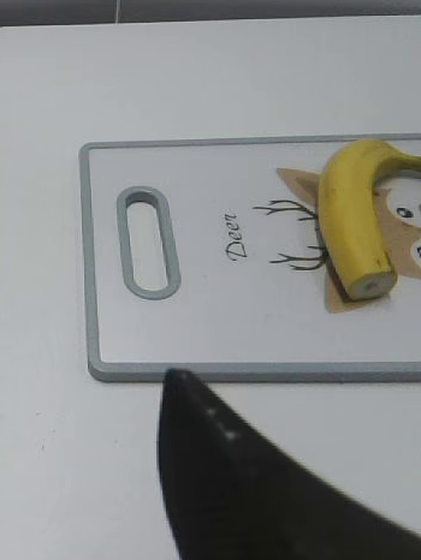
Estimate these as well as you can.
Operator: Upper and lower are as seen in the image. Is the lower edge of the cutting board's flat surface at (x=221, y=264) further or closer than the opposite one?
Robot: closer
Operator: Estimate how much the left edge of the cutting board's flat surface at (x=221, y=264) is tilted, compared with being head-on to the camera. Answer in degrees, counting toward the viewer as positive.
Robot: 13
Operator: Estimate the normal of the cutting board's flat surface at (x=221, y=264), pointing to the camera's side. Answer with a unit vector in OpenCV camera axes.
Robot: (0.16, -0.61, -0.78)
